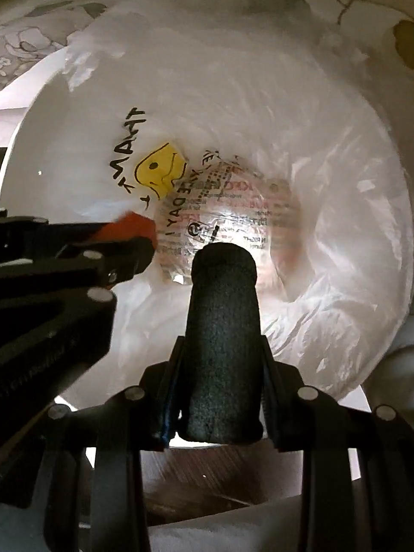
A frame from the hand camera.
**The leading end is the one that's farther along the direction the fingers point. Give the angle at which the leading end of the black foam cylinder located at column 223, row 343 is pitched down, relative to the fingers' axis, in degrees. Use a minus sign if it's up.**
-40

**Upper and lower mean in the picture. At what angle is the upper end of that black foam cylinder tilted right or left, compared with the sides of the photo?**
3 deg right.

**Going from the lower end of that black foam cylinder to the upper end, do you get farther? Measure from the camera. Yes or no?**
Yes.

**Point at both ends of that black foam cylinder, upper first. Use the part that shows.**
column 228, row 243 and column 217, row 443

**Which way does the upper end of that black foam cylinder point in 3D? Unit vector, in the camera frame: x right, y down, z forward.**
(0.09, -0.81, 0.58)

